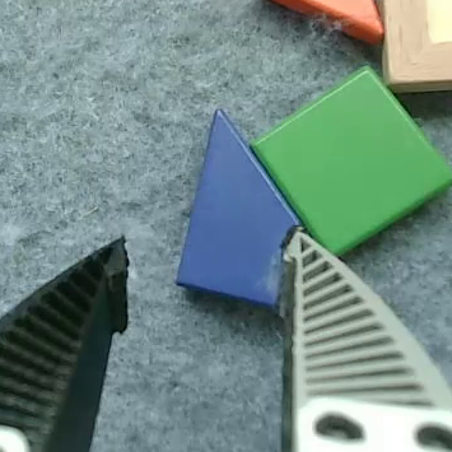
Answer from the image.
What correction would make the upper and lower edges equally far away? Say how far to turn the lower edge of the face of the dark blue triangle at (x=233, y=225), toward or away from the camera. Turn it 4 degrees away from the camera.
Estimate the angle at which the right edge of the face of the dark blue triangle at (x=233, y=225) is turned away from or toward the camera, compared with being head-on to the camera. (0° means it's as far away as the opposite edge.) 8 degrees toward.
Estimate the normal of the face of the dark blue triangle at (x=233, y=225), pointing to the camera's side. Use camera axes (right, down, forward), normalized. x=-0.15, y=-0.07, z=-0.99
